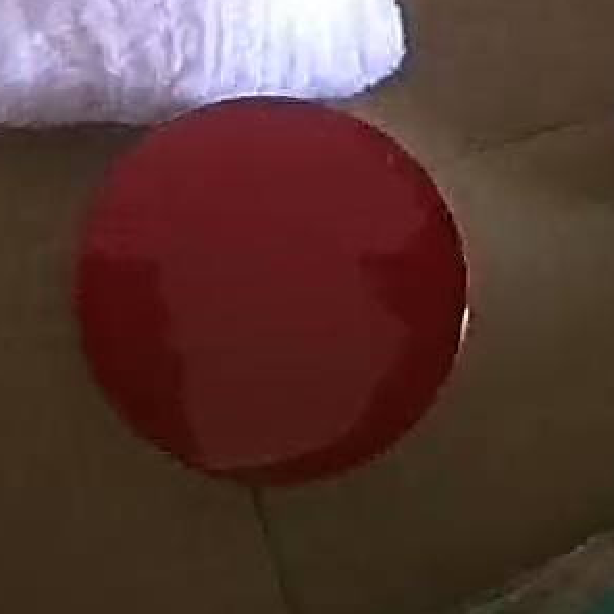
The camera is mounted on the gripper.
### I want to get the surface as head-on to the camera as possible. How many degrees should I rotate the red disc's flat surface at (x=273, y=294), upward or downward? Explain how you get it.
Normal (right, down, forward): x=0.06, y=0.06, z=-1.00
Result: Turn it 3° upward

